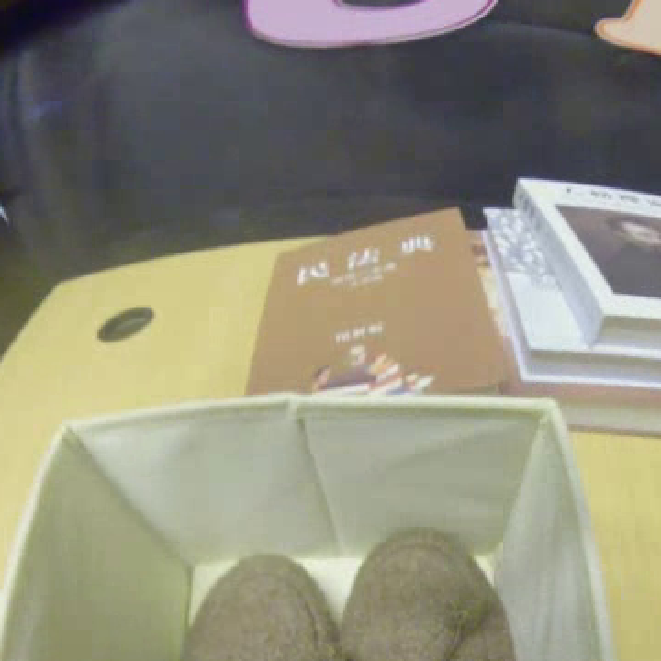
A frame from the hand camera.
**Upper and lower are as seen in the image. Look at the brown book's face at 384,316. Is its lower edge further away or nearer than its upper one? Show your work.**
Normal (right, down, forward): x=-0.36, y=-0.73, z=-0.58
Result: Nearer.

